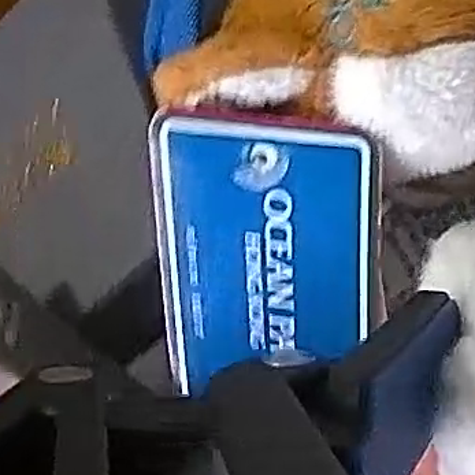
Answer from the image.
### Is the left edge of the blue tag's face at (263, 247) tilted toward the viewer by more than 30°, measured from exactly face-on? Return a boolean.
False

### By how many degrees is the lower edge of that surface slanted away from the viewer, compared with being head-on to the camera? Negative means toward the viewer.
20

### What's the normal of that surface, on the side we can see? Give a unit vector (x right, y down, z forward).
(-0.30, 0.31, -0.90)

